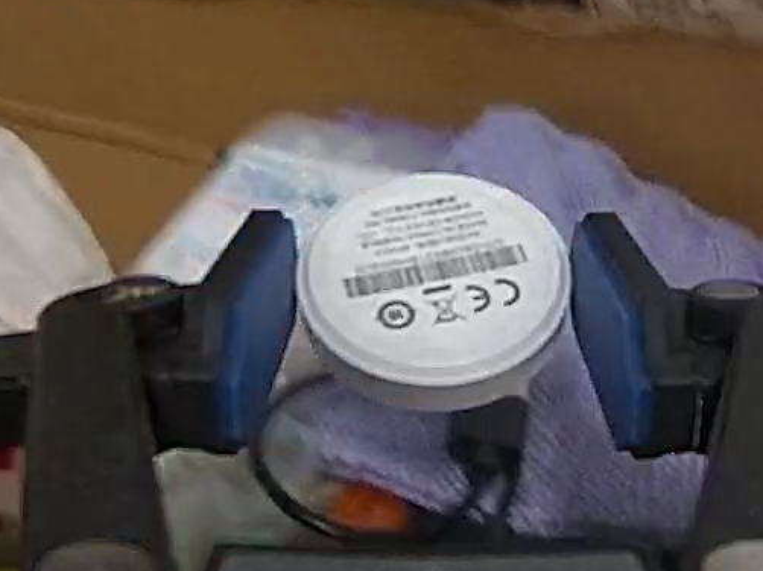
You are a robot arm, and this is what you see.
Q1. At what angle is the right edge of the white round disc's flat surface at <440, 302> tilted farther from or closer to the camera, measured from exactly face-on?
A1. Closer by 3°

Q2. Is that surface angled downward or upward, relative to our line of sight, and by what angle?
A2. Up by 37°

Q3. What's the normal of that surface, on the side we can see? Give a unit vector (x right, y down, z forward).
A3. [-0.07, -0.62, -0.78]

